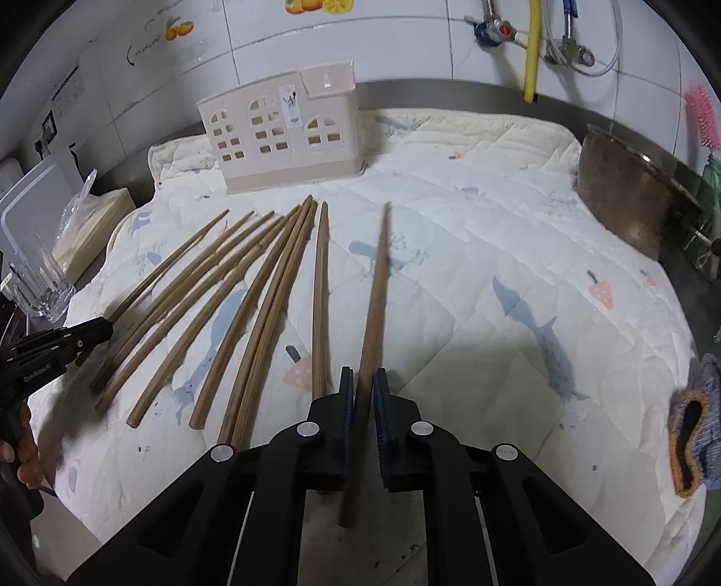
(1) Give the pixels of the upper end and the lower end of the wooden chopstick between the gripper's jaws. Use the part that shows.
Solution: (x=388, y=203) and (x=345, y=527)
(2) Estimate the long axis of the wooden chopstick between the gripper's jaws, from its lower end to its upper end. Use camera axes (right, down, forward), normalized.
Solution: [0.13, -0.72, 0.68]
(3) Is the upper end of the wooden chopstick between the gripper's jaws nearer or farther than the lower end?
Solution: farther
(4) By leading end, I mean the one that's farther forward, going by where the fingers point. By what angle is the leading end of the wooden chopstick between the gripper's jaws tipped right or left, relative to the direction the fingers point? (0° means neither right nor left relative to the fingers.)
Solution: 9 degrees right
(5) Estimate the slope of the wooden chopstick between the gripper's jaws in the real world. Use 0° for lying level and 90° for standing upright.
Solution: 0 degrees
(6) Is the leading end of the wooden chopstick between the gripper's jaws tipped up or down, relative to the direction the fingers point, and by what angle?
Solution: 34 degrees up
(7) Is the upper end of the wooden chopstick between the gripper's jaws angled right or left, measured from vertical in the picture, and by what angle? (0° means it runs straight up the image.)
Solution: 8 degrees right
